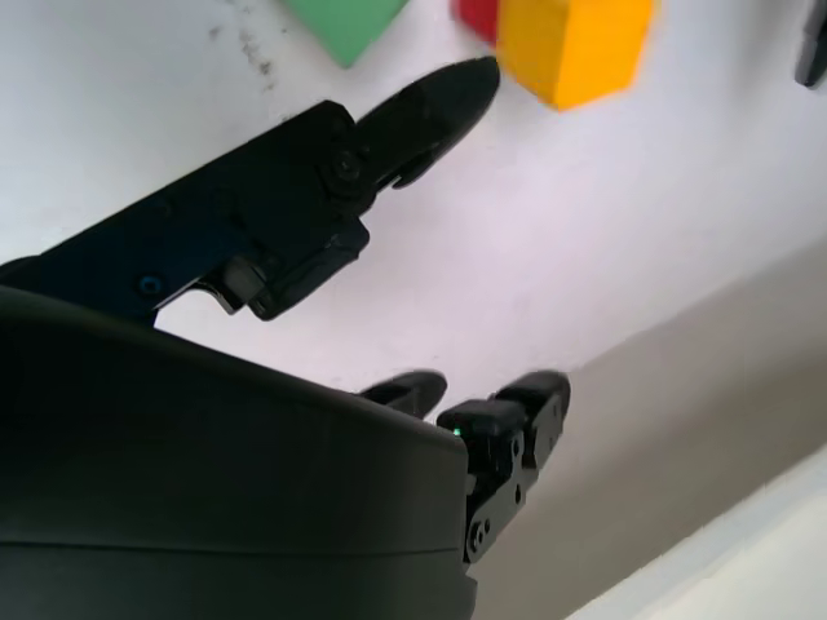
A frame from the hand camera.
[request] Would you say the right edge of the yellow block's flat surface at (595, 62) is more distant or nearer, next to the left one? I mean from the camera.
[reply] more distant
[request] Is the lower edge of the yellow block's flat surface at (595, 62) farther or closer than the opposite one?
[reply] farther
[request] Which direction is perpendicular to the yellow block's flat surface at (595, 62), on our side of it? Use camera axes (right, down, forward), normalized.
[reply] (0.41, 0.70, -0.58)
